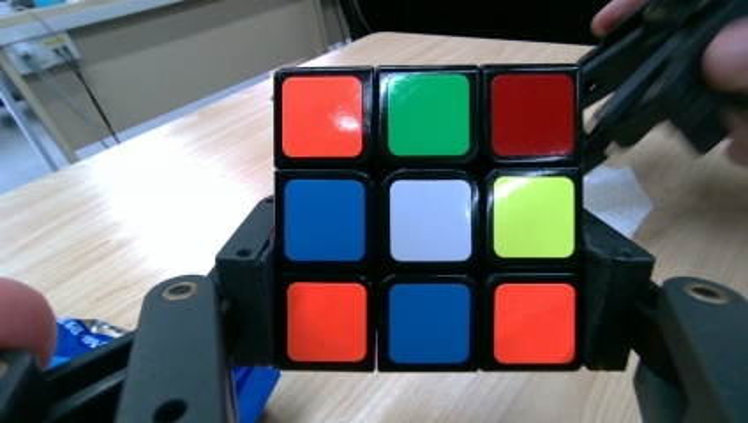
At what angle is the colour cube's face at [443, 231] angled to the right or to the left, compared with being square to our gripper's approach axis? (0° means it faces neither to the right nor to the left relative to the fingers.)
3° to the left
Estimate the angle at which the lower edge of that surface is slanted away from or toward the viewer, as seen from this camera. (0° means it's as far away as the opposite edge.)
4° away from the viewer
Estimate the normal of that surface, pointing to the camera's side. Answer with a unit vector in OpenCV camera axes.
x=-0.05, y=0.02, z=-1.00
